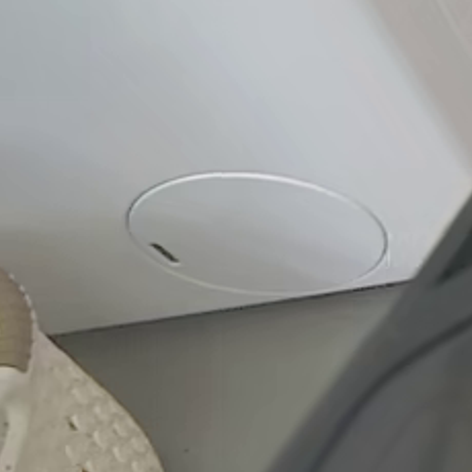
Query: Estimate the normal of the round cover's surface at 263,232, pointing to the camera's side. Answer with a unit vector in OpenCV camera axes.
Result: [-0.18, 0.86, -0.47]
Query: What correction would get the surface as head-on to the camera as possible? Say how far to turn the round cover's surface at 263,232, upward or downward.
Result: Turn it 61 deg upward
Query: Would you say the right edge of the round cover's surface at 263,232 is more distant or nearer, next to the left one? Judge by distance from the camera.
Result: Nearer
